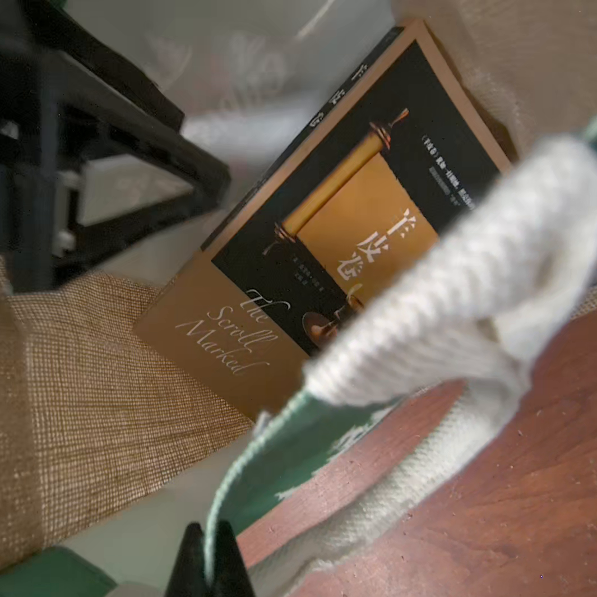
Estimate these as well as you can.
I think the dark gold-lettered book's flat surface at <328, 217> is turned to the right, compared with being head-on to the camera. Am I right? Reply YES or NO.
YES

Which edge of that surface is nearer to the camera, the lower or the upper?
The upper edge.

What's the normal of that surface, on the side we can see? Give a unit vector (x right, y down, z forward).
(0.13, 0.48, -0.87)

